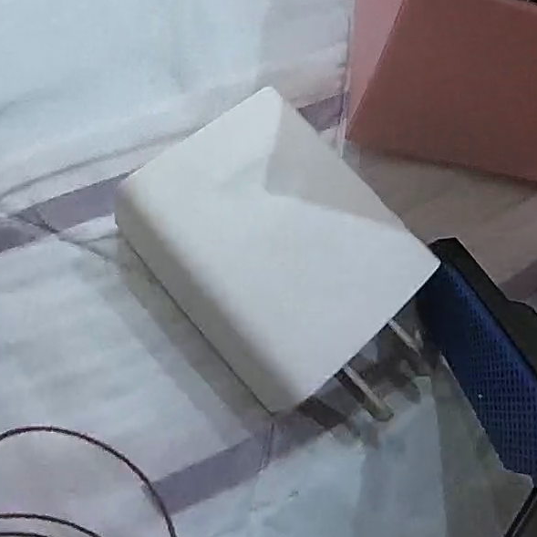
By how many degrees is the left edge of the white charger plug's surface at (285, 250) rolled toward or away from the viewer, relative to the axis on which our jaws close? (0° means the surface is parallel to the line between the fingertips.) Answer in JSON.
{"direction": "toward", "degrees": 2}
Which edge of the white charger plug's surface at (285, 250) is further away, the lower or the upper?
Upper
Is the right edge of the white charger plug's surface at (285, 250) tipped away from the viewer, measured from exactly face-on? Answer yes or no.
Yes
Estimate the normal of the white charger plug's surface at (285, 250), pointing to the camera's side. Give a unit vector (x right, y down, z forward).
(0.19, -0.29, -0.94)
